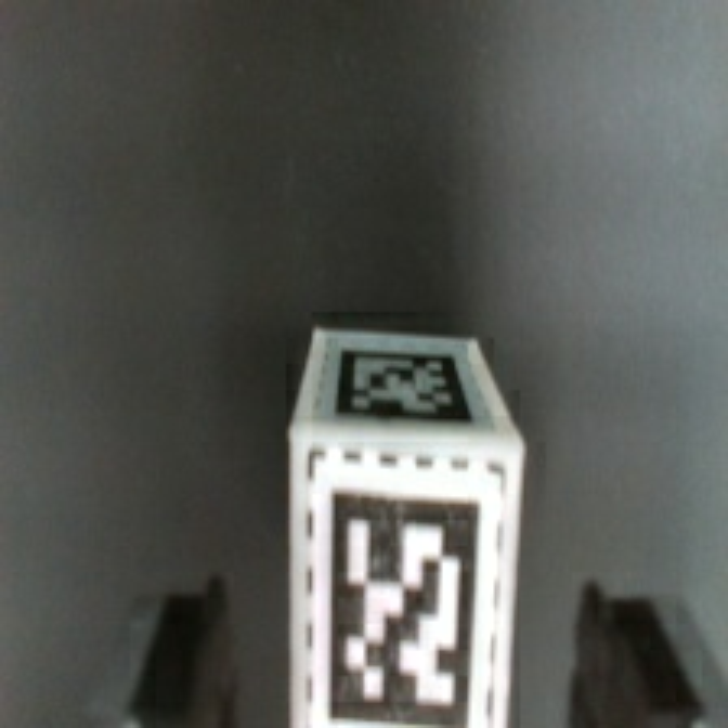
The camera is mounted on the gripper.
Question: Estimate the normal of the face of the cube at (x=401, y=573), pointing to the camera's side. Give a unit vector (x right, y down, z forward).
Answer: x=-0.01, y=0.27, z=-0.96

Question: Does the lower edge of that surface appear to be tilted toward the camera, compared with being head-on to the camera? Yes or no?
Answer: No.

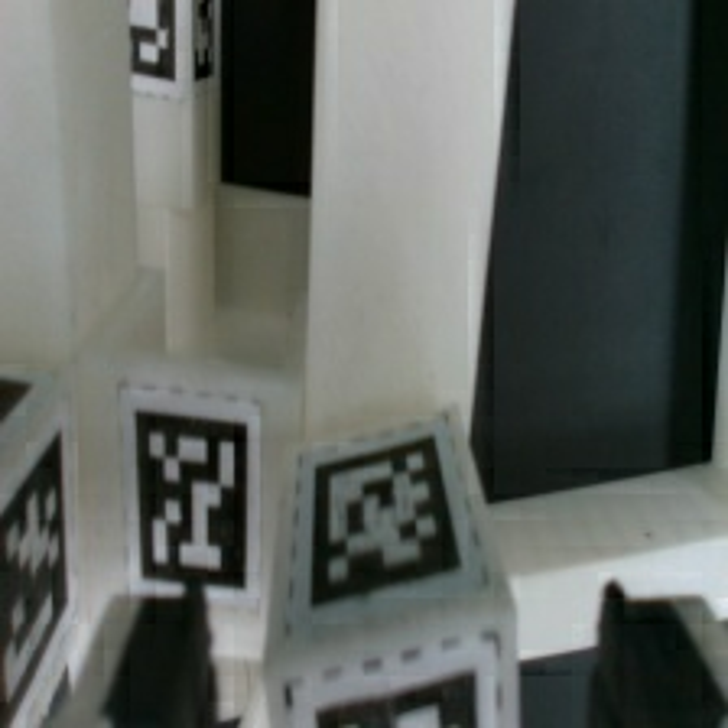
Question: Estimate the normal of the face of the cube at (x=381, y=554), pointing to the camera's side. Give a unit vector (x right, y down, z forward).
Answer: x=-0.14, y=-0.90, z=-0.41

